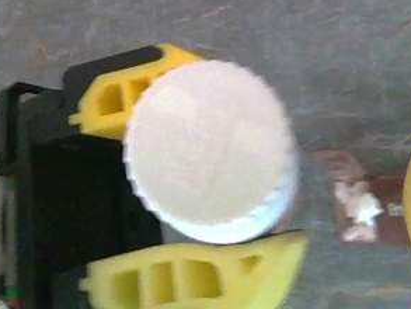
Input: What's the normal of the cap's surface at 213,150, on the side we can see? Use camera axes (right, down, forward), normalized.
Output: x=-0.17, y=-0.19, z=-0.97
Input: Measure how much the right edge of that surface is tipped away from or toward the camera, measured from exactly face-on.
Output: toward by 9 degrees
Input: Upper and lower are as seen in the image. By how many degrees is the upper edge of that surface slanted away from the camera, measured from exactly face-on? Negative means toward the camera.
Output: 11
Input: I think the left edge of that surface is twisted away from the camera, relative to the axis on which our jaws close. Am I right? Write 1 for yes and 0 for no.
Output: 1
